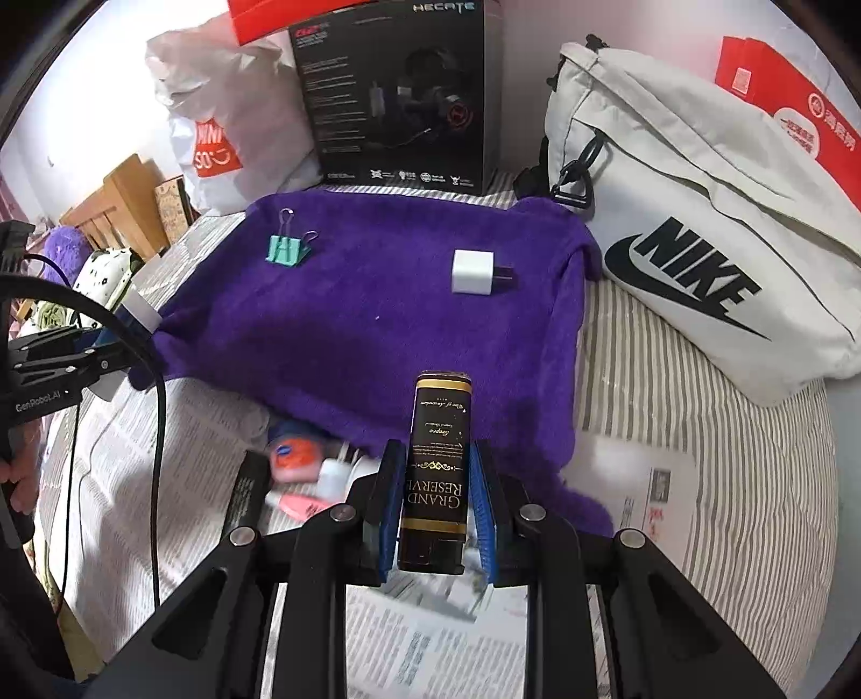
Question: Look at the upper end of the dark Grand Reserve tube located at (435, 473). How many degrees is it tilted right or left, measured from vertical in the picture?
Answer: 4 deg right

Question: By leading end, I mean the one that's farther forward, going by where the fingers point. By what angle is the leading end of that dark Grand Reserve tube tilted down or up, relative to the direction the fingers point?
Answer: 47 deg up

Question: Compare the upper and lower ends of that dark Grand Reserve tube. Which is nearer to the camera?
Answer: lower

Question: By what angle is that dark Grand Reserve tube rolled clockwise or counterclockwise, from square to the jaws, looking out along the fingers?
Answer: 5 deg clockwise

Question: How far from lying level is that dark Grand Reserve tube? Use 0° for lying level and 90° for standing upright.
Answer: 3 deg

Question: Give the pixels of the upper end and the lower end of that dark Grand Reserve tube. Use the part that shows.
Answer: (443, 372) and (428, 572)

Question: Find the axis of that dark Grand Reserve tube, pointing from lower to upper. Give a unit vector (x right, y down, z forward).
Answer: (0.08, -0.85, 0.52)

